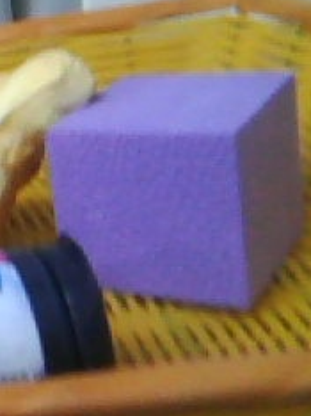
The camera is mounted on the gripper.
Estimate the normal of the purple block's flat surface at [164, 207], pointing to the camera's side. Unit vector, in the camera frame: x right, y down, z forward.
[-0.32, 0.40, -0.86]

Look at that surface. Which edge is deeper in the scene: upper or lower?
lower

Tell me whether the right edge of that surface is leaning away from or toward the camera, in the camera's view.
toward

